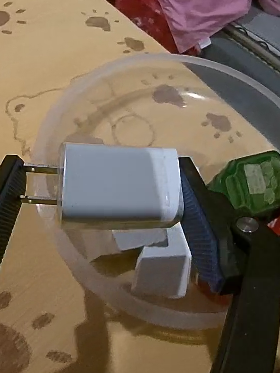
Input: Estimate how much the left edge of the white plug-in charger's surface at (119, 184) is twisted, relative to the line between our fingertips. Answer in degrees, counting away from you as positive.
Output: -3
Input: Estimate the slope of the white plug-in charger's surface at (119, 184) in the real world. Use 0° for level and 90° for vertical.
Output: 8 degrees
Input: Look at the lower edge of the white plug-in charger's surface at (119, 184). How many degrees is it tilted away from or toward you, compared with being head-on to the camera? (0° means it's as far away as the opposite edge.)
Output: toward me by 20 degrees
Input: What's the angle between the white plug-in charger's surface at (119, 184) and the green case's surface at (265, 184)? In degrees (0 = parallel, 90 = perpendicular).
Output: 10 degrees
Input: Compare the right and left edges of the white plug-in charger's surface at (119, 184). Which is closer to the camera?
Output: the left edge
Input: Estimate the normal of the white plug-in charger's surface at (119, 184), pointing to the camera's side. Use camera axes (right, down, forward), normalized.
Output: [0.19, -0.34, -0.92]
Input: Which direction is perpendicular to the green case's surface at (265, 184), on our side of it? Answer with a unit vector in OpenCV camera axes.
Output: [0.36, -0.30, -0.88]
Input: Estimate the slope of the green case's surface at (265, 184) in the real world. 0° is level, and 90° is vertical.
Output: 13 degrees
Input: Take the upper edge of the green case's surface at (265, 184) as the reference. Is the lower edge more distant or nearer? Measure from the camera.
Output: nearer
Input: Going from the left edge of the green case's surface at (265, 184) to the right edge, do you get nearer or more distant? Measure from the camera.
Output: more distant
